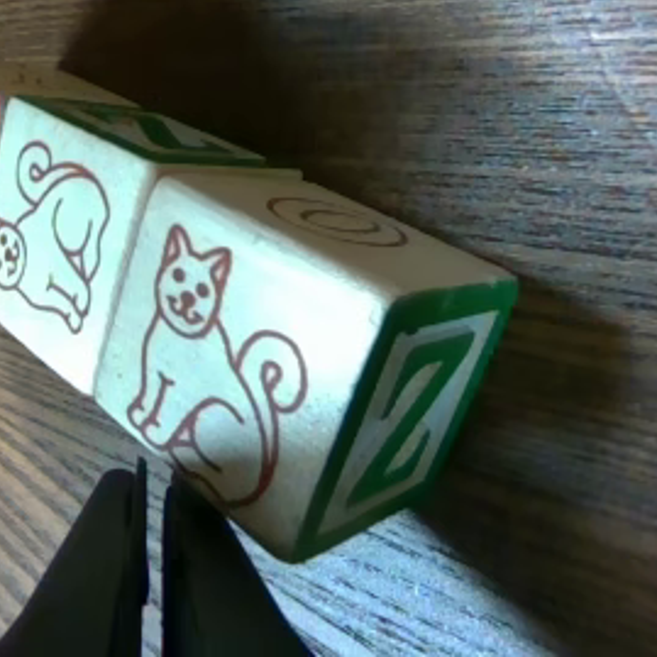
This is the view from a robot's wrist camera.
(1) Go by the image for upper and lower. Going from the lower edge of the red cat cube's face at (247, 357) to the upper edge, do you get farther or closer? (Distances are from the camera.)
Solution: Closer
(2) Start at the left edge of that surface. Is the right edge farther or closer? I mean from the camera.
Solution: Closer
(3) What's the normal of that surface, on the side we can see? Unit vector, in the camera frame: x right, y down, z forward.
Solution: (-0.52, 0.12, -0.84)
